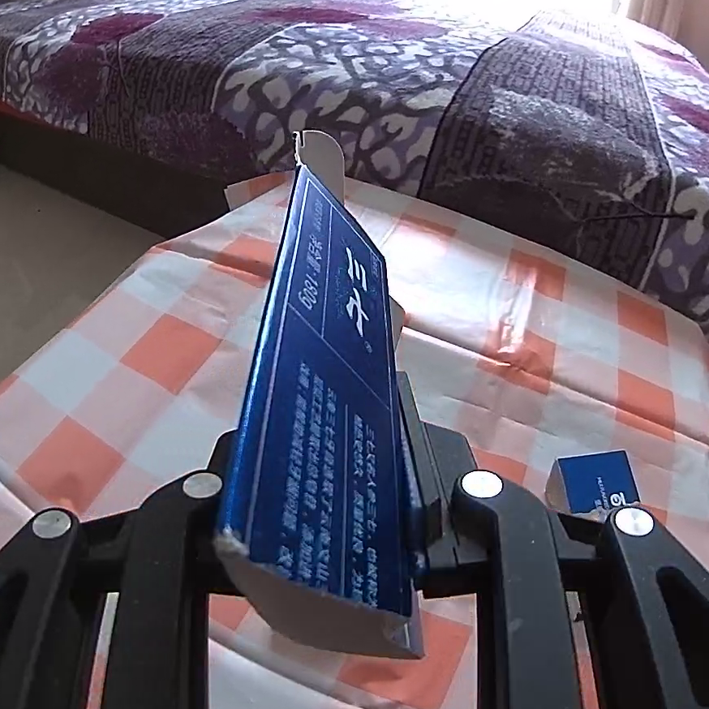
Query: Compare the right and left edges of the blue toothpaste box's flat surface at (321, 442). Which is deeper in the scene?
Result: Right.
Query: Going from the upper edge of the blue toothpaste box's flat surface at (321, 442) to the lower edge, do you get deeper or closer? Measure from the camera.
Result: Closer.
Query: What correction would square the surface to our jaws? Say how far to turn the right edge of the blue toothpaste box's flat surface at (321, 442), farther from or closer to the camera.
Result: Turn it 51 degrees closer to the camera.
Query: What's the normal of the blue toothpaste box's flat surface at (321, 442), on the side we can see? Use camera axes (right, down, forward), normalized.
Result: [0.79, -0.43, -0.43]
